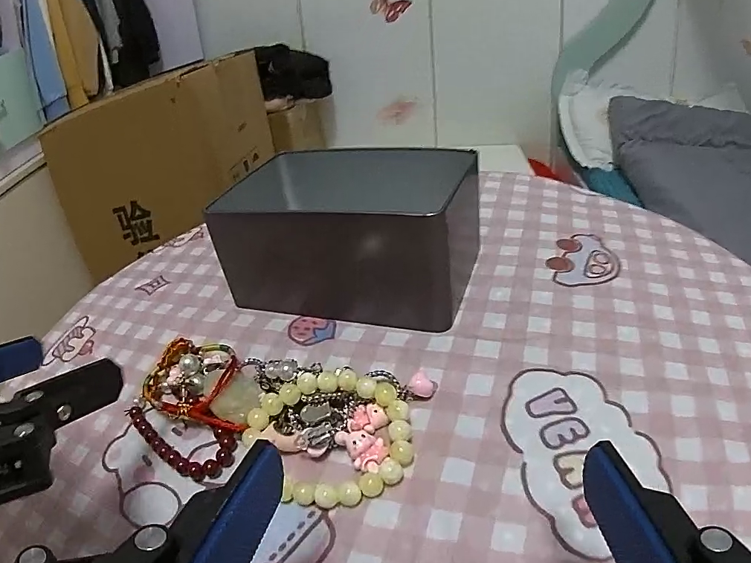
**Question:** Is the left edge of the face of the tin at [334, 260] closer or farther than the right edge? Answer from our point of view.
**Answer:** farther

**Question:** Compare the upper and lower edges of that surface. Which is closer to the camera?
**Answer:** upper

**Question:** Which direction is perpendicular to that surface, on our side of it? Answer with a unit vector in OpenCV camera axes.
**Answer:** (-0.35, 0.57, -0.75)

